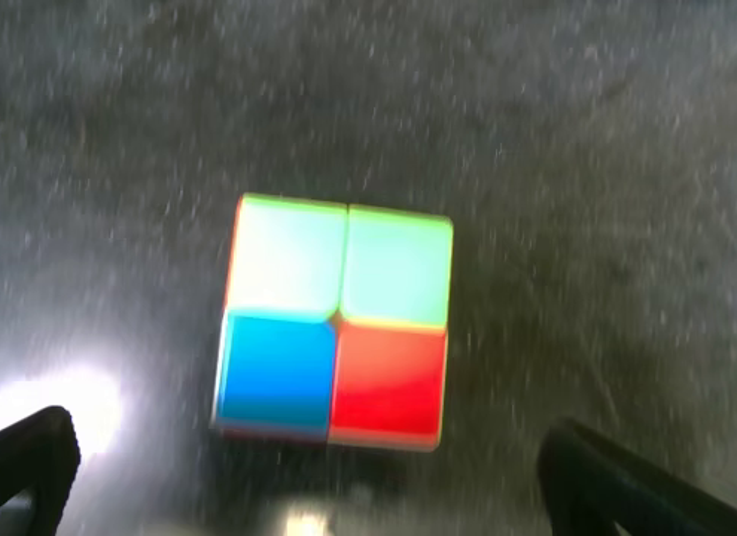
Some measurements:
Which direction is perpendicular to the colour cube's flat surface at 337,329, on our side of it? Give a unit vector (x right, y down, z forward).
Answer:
(0.21, -0.17, -0.96)
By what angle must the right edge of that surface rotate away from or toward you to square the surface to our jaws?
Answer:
Turn it 5° toward me
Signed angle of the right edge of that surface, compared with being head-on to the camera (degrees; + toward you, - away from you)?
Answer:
-8
